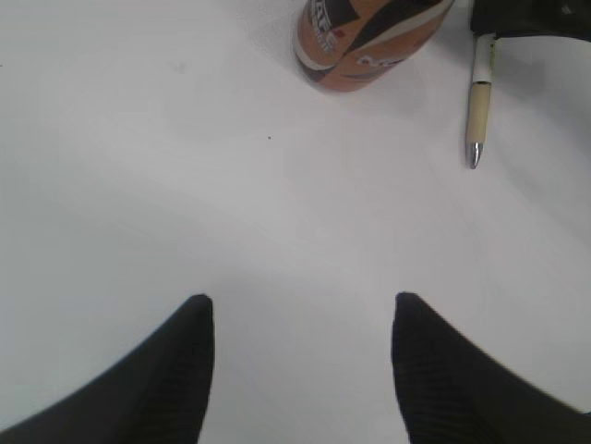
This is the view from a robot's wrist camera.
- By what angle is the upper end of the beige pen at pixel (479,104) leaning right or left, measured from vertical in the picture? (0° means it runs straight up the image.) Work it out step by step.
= Ends: upper (486,34); lower (472,168)
Result: 6° right.
